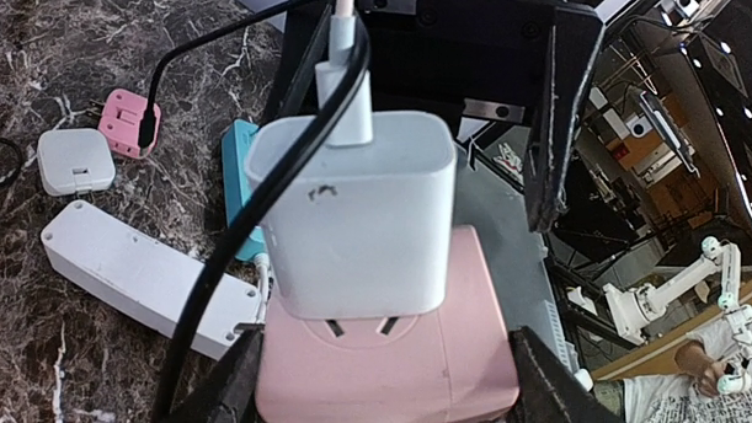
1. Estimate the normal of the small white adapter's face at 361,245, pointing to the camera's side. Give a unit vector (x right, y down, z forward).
(0.06, 0.60, -0.80)
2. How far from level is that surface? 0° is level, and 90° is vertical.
79°
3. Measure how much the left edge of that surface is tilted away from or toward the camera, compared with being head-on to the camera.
toward by 3°
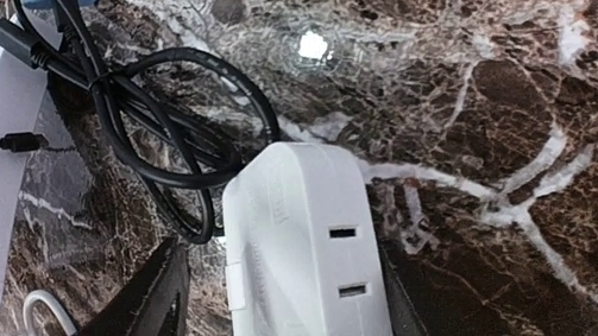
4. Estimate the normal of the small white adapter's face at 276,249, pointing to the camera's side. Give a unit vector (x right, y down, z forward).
(-0.77, -0.03, -0.63)
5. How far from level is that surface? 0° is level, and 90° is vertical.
23°
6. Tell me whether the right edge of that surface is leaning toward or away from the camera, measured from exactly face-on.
toward
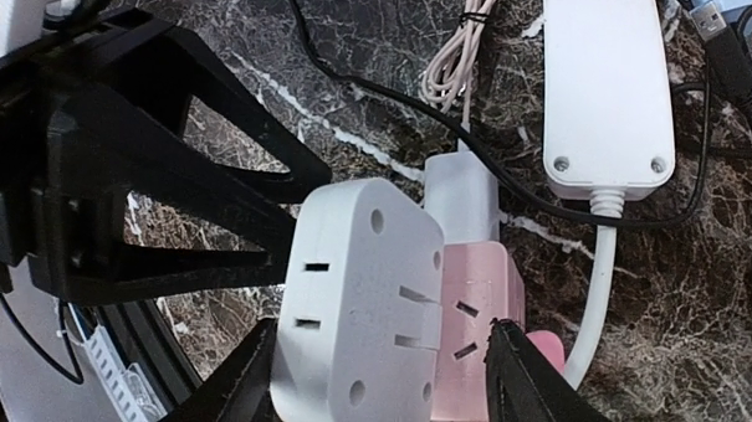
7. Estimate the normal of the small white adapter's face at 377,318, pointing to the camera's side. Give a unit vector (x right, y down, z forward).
(0.82, -0.11, -0.57)
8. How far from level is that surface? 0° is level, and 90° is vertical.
78°
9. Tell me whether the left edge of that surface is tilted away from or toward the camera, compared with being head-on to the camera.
toward
